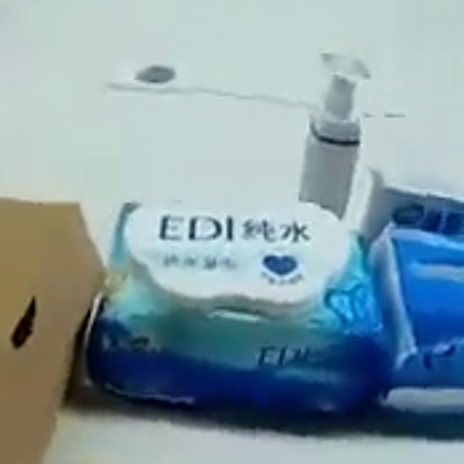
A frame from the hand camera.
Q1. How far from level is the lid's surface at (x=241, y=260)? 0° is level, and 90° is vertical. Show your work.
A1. Normal (right, down, forward): [0.05, -0.78, -0.62]
Up: [0.10, -0.76, -0.64]
Result: 3 degrees

